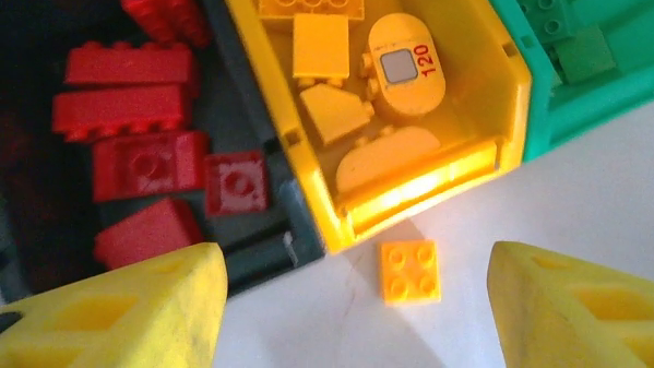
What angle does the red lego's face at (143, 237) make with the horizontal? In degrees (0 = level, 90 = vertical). 2°
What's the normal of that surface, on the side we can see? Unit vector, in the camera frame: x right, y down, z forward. x=0.06, y=-0.11, z=-0.99
